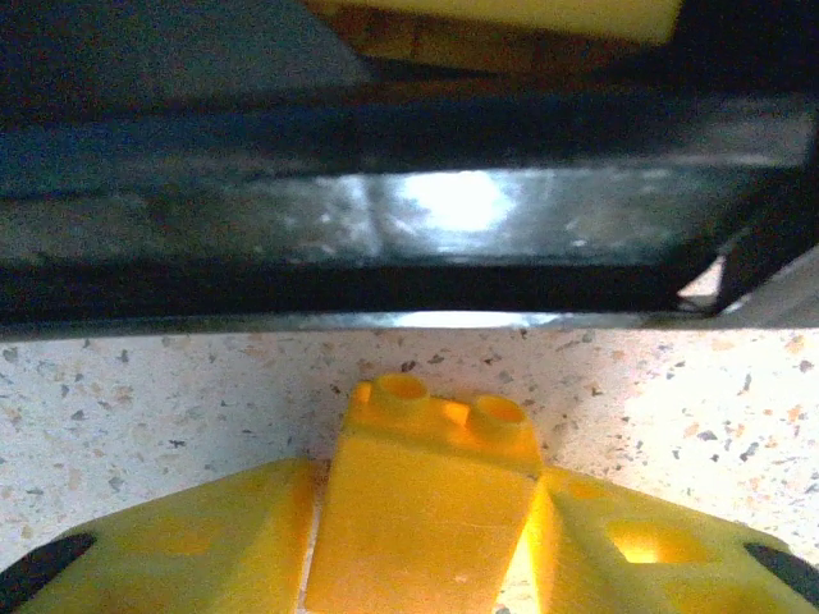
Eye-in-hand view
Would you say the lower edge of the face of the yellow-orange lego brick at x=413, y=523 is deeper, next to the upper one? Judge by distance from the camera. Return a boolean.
true
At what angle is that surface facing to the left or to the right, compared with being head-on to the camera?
left by 3 deg
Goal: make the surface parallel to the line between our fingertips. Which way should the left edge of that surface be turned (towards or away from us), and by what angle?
turn it towards us by 2 deg
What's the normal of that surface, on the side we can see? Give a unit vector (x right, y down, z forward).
x=-0.05, y=0.26, z=-0.96
